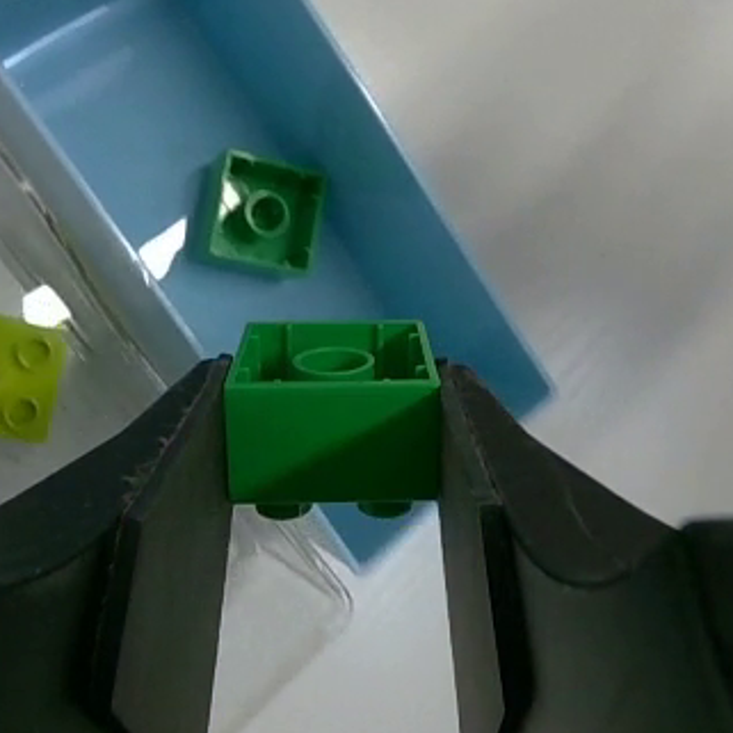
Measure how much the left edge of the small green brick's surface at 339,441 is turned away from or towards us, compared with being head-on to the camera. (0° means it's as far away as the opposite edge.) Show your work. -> Normal (right, down, forward): (0.05, 0.30, -0.95)
Result: 1° towards us.
